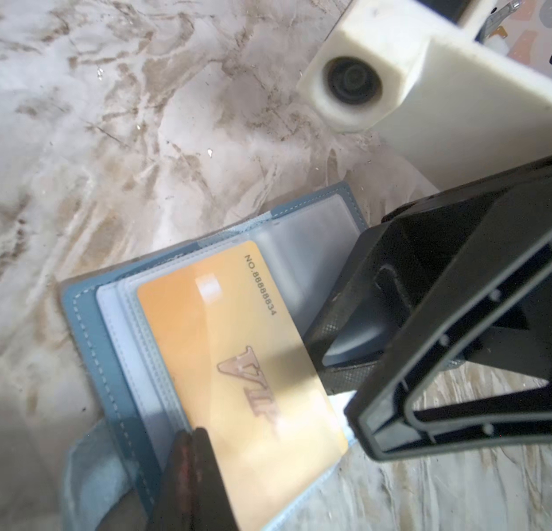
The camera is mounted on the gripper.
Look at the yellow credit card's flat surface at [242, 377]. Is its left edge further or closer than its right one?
Closer

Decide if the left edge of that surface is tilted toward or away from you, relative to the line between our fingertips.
Toward me

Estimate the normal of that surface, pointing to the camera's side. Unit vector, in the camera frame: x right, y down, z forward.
(0.56, -0.32, -0.76)

